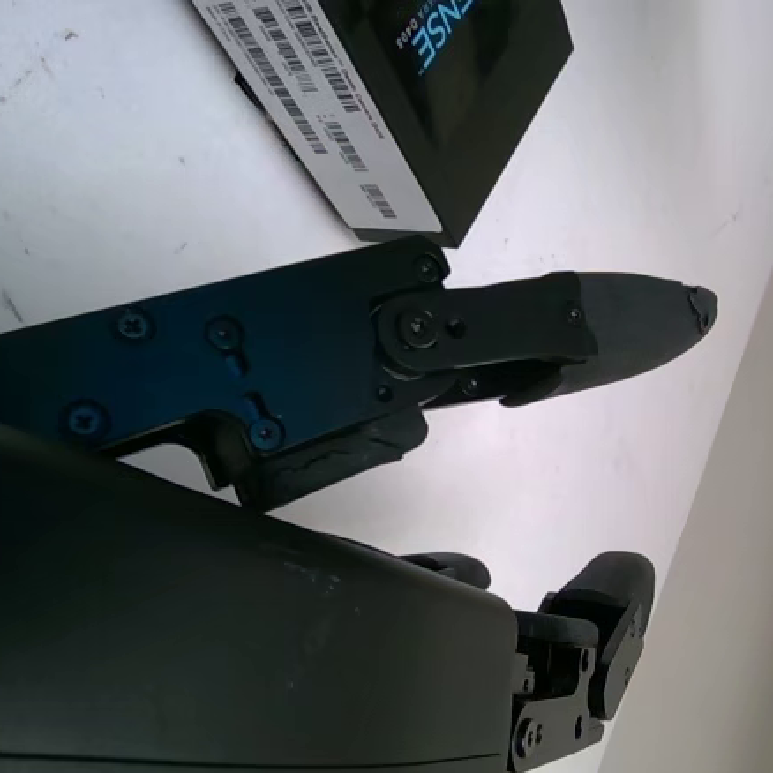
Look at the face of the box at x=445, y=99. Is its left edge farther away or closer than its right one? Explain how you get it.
Normal (right, down, forward): x=0.76, y=0.17, z=-0.62
Result: Closer.
